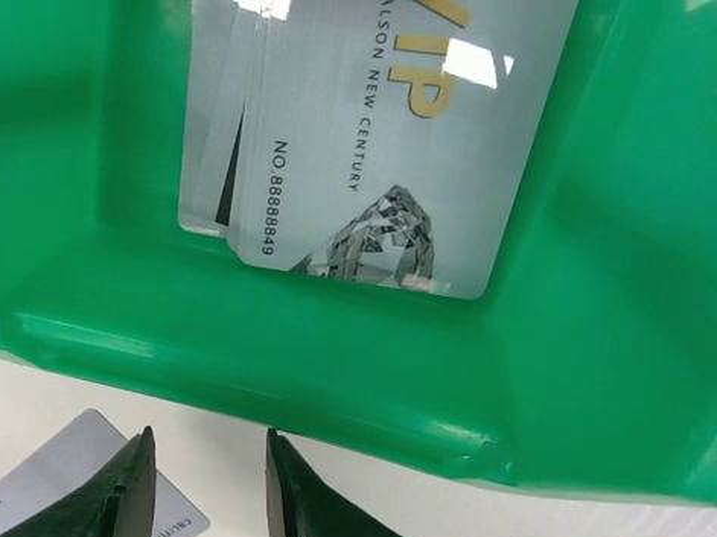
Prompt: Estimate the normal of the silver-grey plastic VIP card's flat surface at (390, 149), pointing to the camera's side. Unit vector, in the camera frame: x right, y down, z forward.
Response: [-0.02, 0.33, -0.94]

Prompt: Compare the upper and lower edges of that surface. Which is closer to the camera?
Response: the upper edge

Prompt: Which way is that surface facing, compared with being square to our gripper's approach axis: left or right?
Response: left

